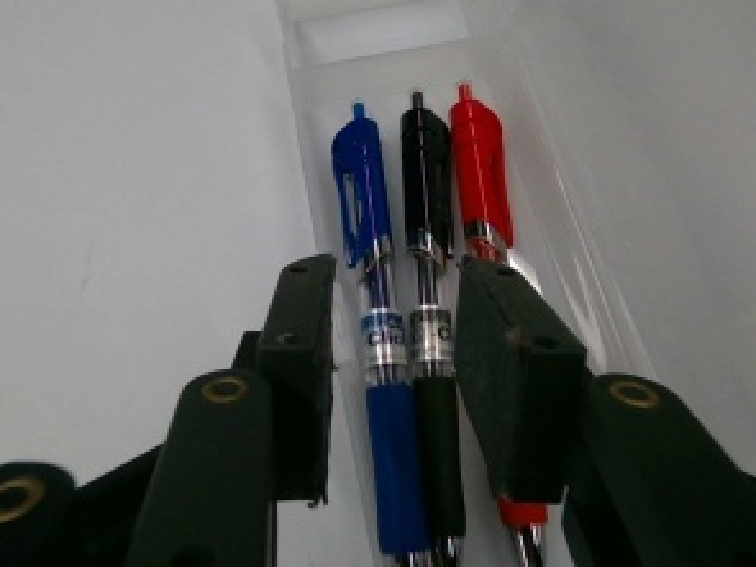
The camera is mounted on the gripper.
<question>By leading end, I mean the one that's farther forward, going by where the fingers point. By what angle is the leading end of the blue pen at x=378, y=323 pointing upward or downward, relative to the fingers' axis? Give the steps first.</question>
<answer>Ends: upper x=352, y=104; lower x=406, y=563
Axis, lower to upper (right, down, forward): x=-0.11, y=-0.92, z=0.39
Fingers: x=-0.07, y=-0.35, z=0.93
Result: upward by 46 degrees</answer>
